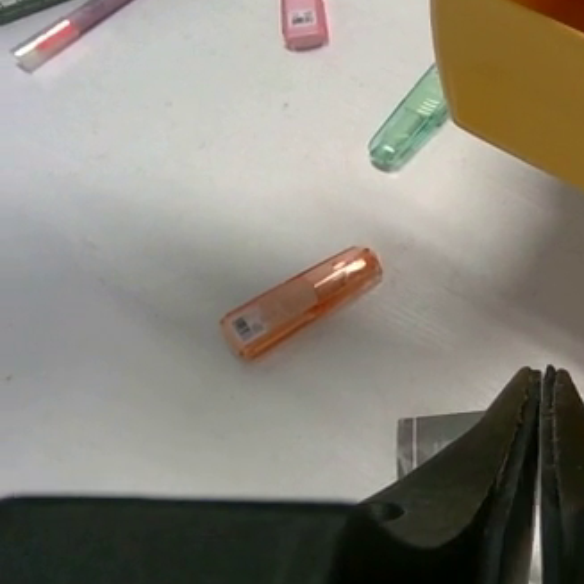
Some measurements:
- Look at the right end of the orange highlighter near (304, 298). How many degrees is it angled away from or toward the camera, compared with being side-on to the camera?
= 5 degrees away.
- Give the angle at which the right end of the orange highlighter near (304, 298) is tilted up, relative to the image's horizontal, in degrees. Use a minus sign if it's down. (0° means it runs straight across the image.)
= 31
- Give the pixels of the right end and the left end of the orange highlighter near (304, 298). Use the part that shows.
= (376, 255) and (229, 344)
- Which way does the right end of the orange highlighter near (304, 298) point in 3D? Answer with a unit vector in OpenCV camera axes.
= [0.84, -0.53, 0.08]
